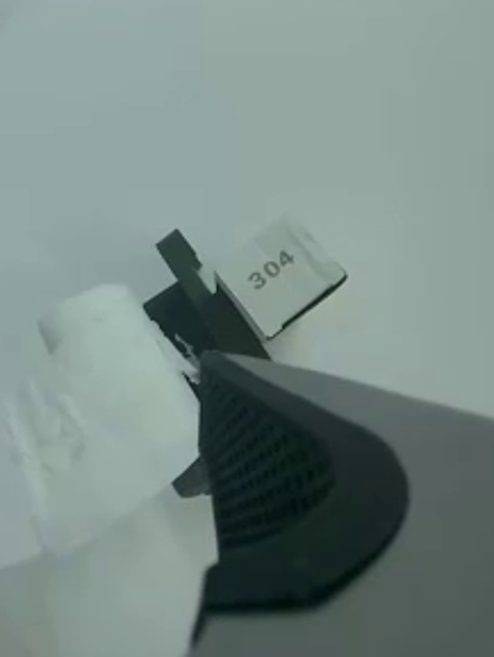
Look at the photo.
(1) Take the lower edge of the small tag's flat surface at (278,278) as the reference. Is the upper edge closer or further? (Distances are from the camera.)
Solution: Further
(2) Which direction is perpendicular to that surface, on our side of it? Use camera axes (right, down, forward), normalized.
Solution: [0.04, -0.14, -0.99]
